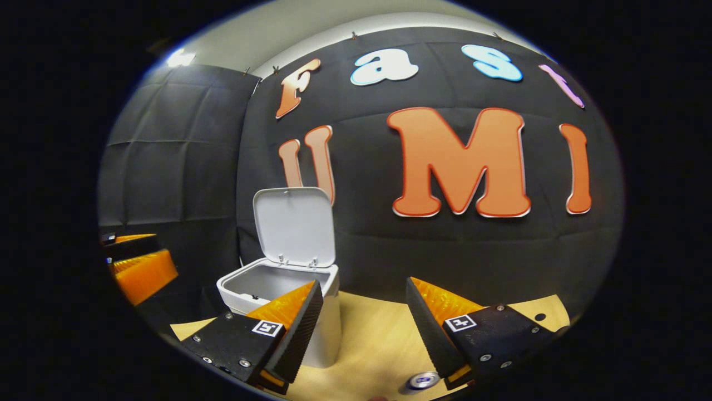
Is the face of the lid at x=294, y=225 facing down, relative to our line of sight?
yes
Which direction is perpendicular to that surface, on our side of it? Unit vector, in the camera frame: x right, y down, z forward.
(-0.04, 0.15, -0.99)
